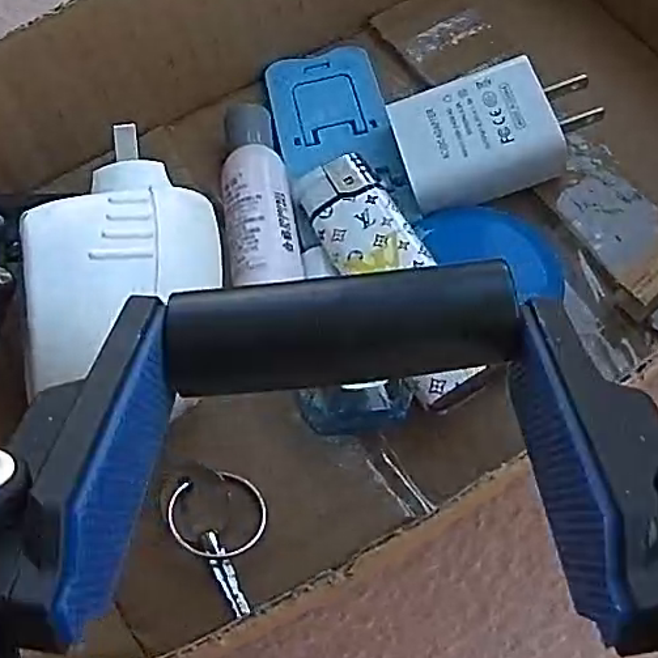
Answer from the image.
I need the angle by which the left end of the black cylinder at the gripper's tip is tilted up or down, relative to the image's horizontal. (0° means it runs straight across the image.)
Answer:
7 degrees down
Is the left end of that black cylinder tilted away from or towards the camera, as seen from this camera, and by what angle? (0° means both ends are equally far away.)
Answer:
1 degree towards the camera
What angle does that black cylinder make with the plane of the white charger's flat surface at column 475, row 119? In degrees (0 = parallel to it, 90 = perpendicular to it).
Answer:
13 degrees
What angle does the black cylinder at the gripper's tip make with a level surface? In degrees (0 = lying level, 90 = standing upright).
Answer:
1 degree
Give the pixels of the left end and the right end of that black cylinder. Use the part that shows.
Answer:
column 165, row 353 and column 519, row 310
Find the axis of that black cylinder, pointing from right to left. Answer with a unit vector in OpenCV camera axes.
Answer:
[-0.99, 0.12, 0.00]
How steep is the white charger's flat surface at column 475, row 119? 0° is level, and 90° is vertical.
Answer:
13 degrees
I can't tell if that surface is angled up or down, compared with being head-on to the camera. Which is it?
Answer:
up
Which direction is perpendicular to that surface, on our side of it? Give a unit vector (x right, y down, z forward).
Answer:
[-0.25, -0.28, -0.93]
